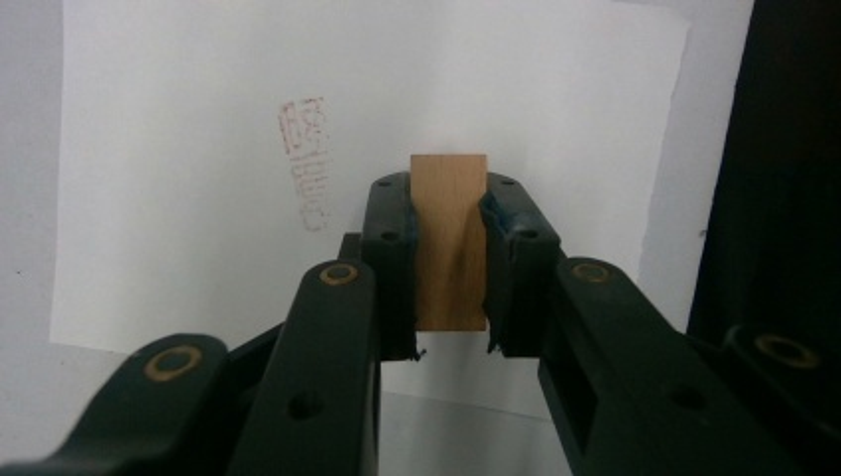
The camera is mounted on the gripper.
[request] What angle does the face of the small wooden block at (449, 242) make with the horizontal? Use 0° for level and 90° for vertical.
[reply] 4°.
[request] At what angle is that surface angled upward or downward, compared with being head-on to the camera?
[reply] Downward by 10°.
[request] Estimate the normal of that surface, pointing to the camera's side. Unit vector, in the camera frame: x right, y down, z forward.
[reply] (-0.02, 0.17, -0.99)
